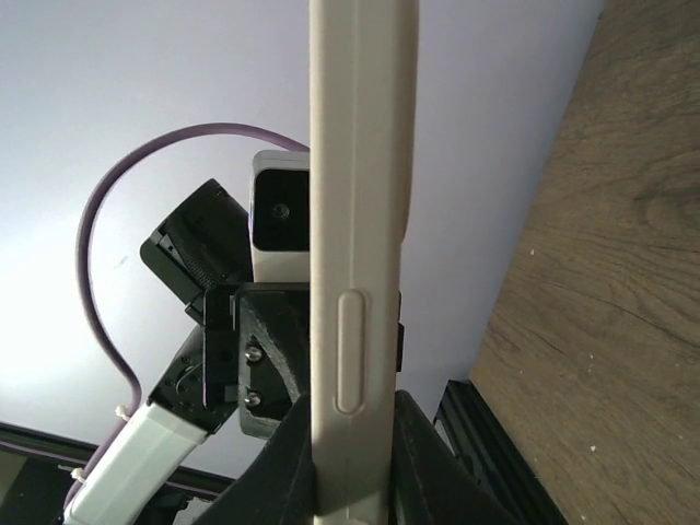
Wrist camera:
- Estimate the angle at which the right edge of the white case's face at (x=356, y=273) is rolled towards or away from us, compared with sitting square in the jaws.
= Away by 3 degrees.
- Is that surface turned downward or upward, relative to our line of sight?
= Down.
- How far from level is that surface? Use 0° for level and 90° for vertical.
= 89 degrees.
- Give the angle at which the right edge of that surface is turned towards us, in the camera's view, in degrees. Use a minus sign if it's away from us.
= -3
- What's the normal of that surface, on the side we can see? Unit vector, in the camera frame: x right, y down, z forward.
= x=0.03, y=0.21, z=-0.98
